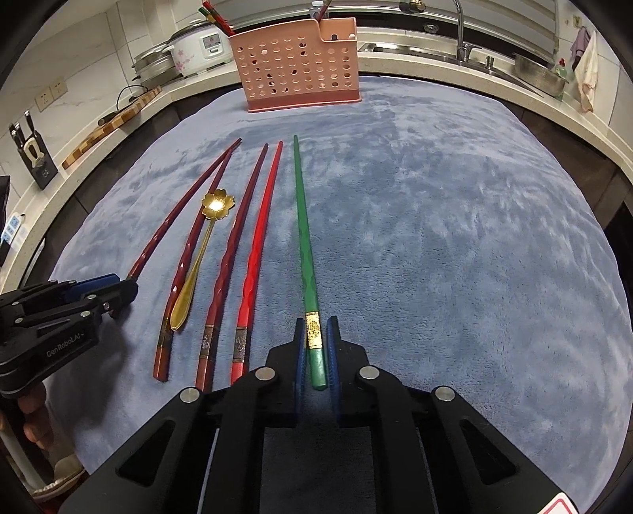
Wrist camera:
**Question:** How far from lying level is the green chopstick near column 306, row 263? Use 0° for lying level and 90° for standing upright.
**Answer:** 1 deg.

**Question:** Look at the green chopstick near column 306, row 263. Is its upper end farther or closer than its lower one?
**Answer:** Farther.

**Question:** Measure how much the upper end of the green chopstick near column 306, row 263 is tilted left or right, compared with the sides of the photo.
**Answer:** 6 deg left.

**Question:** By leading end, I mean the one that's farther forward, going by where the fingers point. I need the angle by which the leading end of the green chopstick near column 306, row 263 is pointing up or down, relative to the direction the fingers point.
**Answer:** 39 deg up.

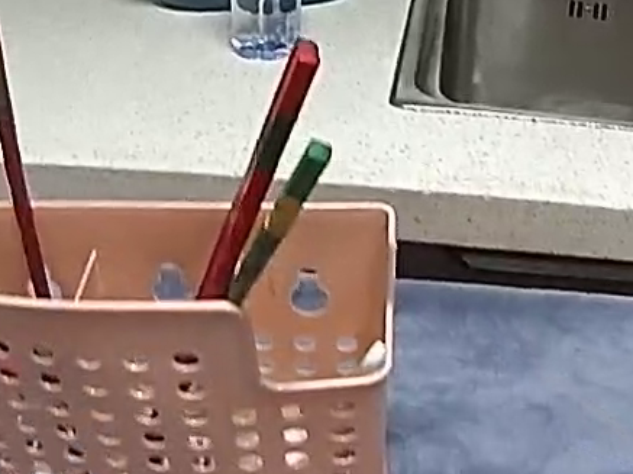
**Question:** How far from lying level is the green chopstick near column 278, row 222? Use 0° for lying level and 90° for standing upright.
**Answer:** 58 deg.

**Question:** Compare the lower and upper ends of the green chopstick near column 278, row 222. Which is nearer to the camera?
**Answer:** Upper.

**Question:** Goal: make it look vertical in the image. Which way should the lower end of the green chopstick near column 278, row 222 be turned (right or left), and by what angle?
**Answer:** Turn it 31 deg right.

